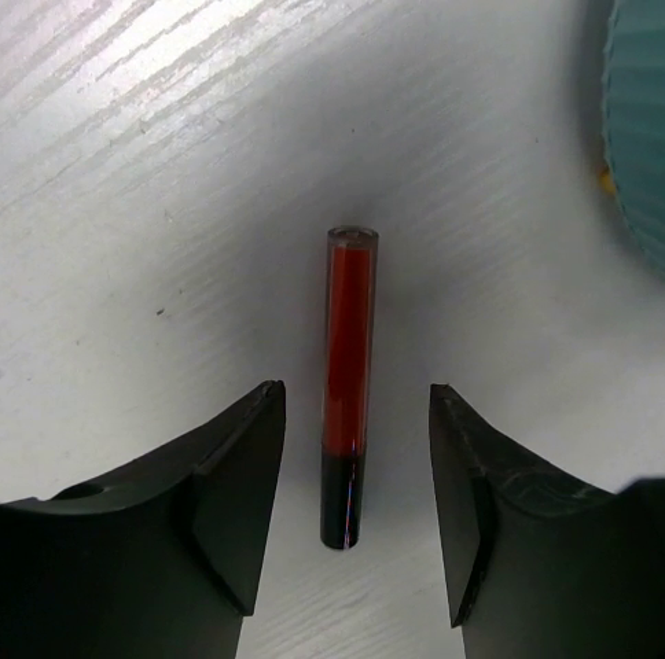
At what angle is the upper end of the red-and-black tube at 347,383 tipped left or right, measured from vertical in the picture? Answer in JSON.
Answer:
{"direction": "right", "degrees": 3}
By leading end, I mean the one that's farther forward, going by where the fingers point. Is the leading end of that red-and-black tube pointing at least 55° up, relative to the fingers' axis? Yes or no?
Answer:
Yes
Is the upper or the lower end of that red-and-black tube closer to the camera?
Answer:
The upper end
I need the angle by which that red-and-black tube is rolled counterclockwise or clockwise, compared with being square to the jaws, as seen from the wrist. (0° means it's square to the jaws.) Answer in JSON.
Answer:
{"direction": "clockwise", "degrees": 4}
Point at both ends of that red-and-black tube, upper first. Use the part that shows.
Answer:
356,227 and 339,548
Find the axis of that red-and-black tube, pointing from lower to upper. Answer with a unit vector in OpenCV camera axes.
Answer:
x=0.03, y=-0.90, z=-0.43
